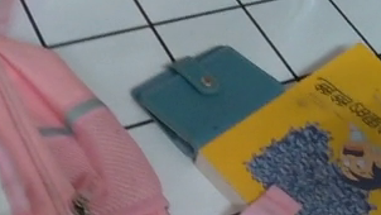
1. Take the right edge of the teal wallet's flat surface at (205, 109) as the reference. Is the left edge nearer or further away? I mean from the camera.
nearer
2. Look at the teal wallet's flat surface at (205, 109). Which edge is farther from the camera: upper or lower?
the upper edge
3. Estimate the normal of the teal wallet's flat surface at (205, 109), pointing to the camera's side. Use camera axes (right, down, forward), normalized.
[0.15, -0.67, -0.73]
